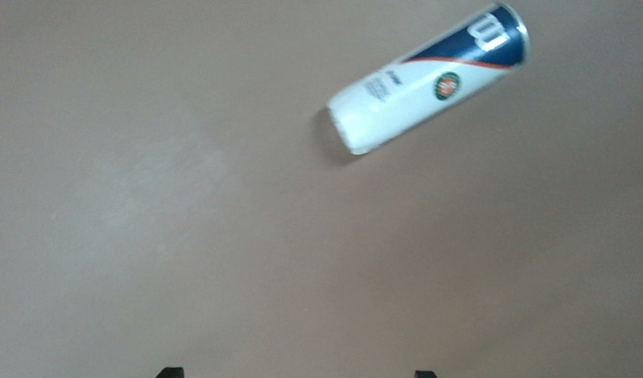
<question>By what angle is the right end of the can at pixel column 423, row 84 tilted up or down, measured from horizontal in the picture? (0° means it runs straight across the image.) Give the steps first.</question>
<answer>Ends: right column 524, row 25; left column 339, row 133
Result: 30 degrees up</answer>
